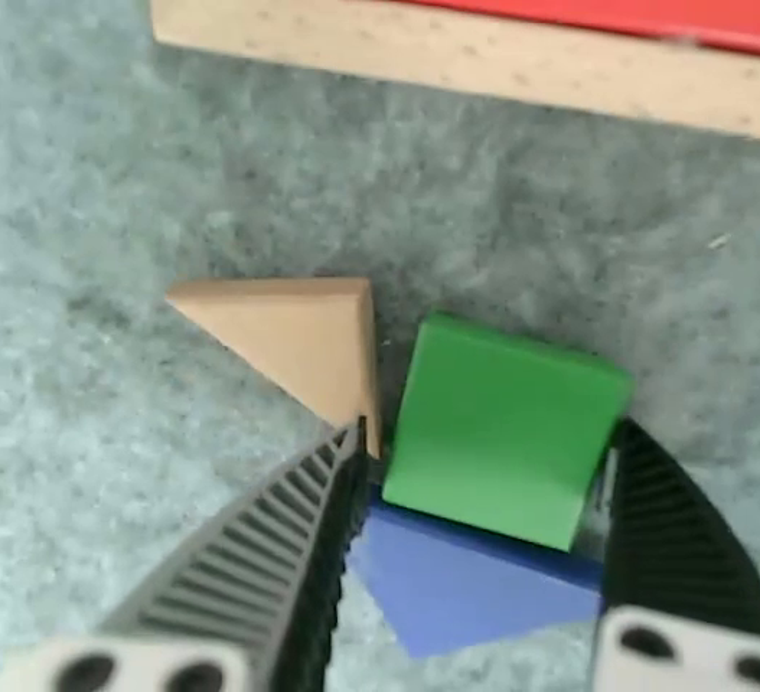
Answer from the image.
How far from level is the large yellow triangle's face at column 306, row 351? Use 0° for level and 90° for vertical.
7°

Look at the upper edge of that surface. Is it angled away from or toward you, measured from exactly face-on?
Toward

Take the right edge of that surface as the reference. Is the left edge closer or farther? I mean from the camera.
Farther

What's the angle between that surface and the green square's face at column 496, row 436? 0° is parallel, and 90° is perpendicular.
7°

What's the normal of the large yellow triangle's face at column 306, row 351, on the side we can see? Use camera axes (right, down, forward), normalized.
[-0.21, 0.45, -0.87]

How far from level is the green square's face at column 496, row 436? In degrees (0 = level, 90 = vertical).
1°

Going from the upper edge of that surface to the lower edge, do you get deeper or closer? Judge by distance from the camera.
Deeper

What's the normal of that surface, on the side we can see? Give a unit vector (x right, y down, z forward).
[-0.20, 0.34, -0.92]

